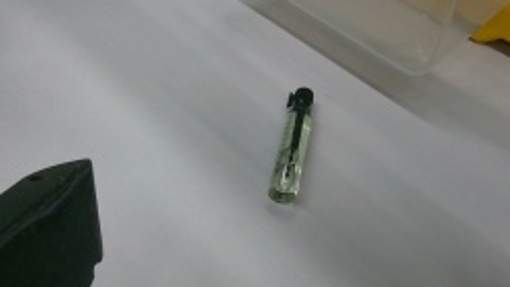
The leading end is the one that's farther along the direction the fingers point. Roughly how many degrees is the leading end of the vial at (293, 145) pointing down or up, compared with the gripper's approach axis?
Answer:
33° up
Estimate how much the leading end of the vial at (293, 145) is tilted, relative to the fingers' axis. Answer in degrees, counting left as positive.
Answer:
-13
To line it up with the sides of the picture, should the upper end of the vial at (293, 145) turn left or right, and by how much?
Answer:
Turn it 12° left
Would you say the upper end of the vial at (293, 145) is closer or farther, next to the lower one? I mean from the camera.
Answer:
Farther
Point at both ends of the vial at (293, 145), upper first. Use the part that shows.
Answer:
(306, 87) and (280, 203)
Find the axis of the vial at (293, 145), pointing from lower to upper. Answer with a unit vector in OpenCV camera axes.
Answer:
(0.22, -0.76, 0.61)
